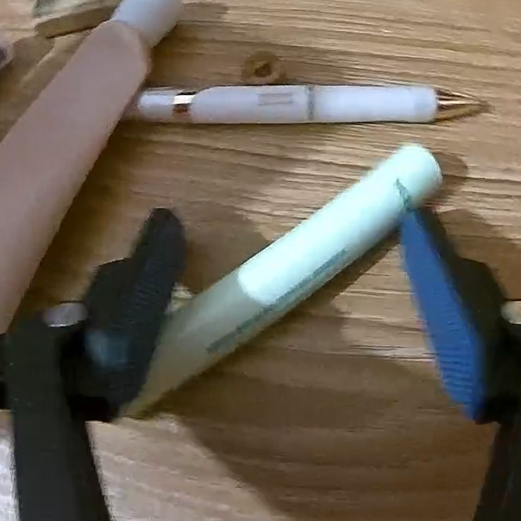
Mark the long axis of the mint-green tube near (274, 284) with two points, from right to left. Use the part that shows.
(431, 152) and (109, 402)
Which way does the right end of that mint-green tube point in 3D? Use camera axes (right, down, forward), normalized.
x=0.78, y=-0.61, z=0.16
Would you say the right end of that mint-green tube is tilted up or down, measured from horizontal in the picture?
Up
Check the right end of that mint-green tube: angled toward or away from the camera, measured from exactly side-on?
Away
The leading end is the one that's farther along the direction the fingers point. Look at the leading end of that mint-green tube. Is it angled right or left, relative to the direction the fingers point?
Right
